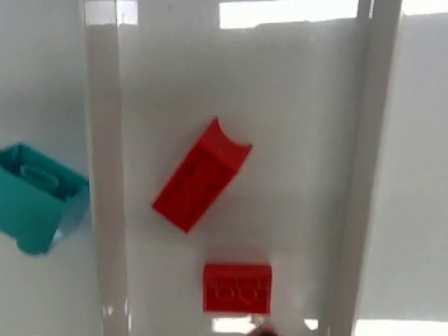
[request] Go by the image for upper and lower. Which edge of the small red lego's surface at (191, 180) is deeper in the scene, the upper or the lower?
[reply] Lower.
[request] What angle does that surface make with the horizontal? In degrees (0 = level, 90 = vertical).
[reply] 15 degrees.
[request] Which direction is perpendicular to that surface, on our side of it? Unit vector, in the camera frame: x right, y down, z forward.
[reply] (-0.21, 0.39, -0.89)
